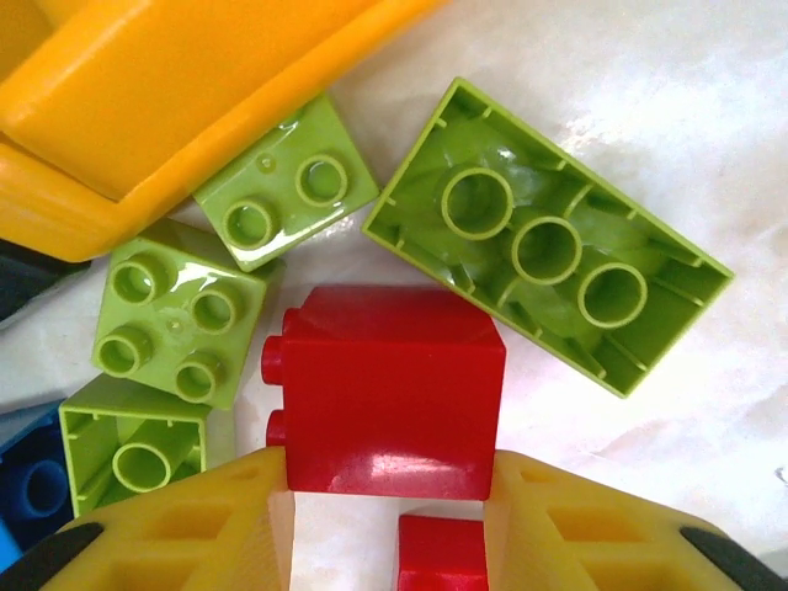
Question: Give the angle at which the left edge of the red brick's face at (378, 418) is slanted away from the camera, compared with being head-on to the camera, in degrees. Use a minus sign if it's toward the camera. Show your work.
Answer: Normal (right, down, forward): (-0.03, 0.26, -0.97)
Result: 4

